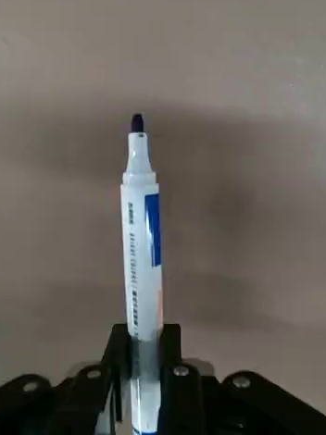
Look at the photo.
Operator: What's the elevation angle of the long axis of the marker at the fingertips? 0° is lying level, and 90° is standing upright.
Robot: 6°.
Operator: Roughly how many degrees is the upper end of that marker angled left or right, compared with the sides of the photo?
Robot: 1° left.
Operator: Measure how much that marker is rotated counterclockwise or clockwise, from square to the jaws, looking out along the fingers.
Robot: 0°.
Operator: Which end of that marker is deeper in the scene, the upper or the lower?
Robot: Lower.
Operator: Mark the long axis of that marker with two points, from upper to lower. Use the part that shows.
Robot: (138, 114) and (146, 434)
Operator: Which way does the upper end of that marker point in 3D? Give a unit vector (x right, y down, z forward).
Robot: [-0.02, -0.99, -0.12]
